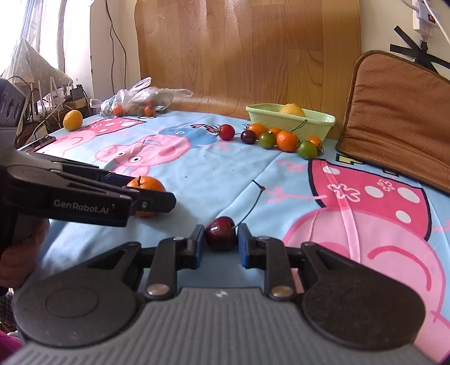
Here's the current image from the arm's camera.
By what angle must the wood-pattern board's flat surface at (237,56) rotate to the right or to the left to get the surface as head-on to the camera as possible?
turn it right by 30°

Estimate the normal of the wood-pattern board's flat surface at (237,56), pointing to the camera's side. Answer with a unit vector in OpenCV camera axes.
[-0.55, 0.50, -0.67]

